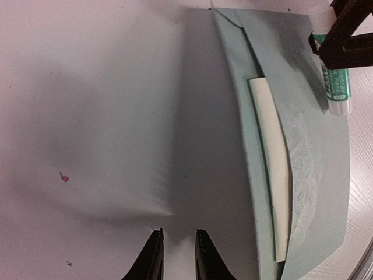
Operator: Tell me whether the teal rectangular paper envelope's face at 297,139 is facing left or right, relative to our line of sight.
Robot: Right
